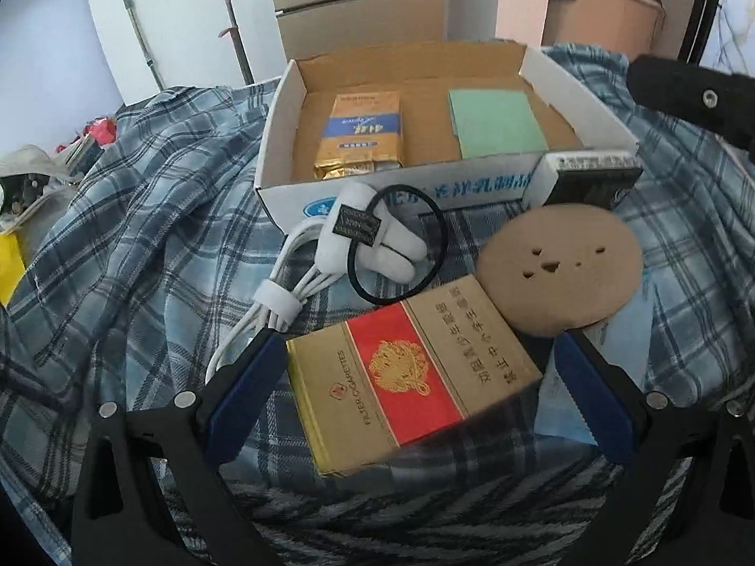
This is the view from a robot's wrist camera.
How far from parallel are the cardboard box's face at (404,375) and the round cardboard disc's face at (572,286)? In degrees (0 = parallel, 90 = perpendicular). 22°
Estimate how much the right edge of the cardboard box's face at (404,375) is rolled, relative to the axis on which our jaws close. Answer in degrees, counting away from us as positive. 1
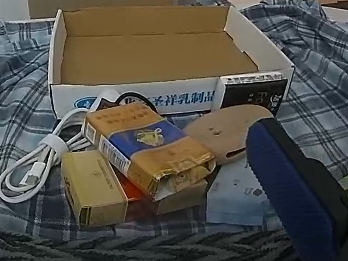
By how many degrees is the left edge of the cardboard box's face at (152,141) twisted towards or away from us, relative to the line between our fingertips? Towards by 6°
